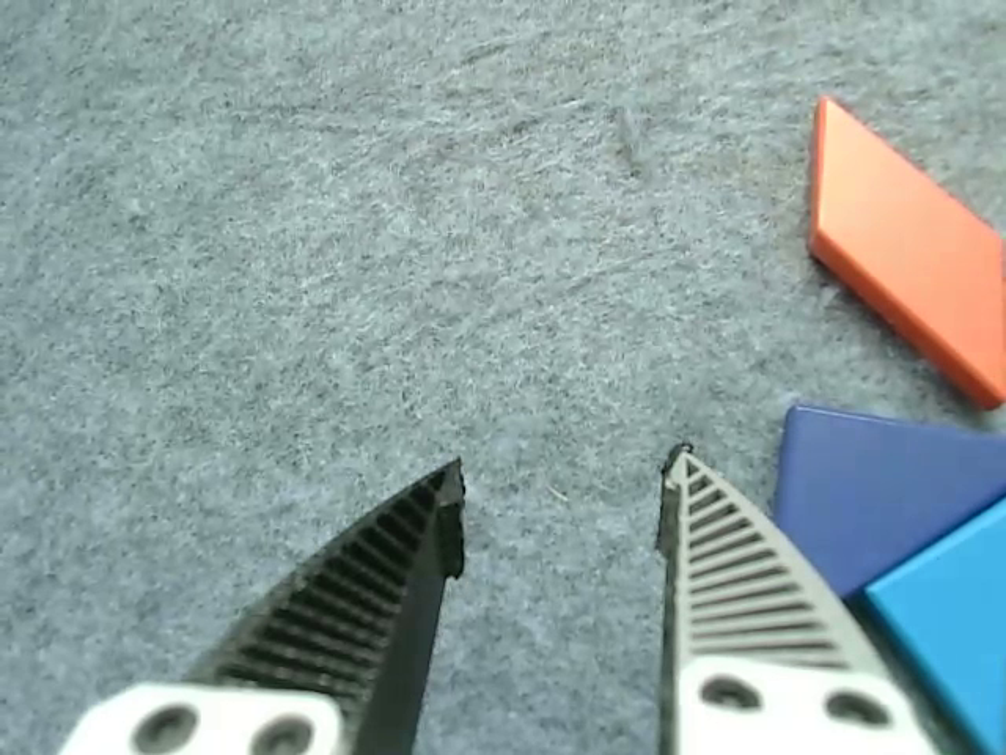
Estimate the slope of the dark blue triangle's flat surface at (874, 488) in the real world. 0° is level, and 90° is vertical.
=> 1 degree.
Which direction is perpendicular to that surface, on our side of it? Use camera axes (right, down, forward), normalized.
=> [-0.20, -0.26, -0.95]
